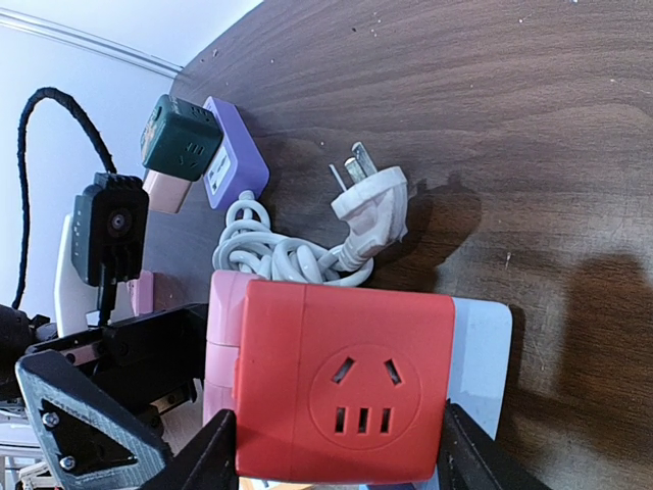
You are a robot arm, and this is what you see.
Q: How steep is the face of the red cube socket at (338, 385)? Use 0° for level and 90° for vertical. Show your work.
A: Normal (right, down, forward): (0.12, -0.16, -0.98)
Up: (-0.72, -0.16, -0.67)
Result: 53 degrees
